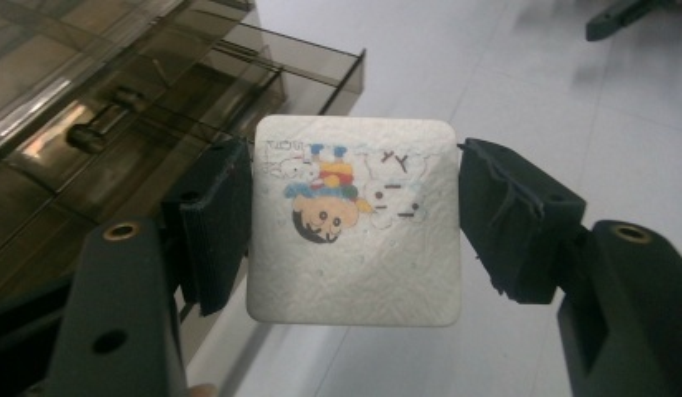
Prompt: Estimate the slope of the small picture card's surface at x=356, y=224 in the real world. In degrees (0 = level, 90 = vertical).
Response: 24 degrees

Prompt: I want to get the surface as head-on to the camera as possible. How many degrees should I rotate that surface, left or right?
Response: turn it left by 2 degrees

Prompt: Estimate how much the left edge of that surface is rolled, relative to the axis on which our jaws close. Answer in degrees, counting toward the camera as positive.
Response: -2

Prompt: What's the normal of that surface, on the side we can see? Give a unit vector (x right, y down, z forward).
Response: x=0.00, y=-0.11, z=-0.99

